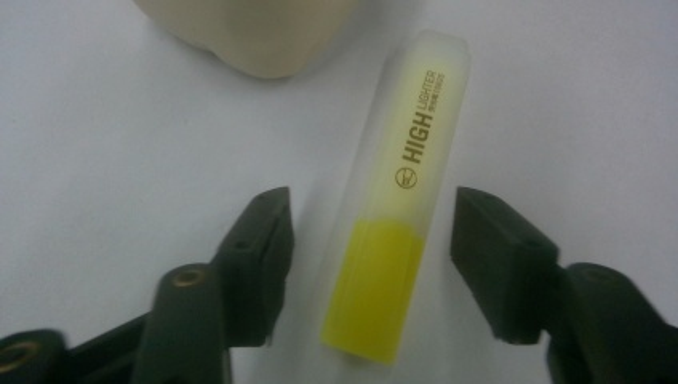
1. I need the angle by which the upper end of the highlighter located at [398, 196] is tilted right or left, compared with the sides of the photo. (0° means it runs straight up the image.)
13 degrees right
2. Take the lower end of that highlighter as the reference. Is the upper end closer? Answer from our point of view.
no
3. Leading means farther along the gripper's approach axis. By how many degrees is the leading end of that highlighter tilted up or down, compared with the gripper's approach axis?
54 degrees up
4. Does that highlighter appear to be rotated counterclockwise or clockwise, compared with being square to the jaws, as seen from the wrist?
clockwise
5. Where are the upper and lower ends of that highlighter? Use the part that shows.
[436, 31] and [360, 356]
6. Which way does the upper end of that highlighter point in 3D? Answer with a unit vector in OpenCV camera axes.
x=0.27, y=-0.91, z=0.31
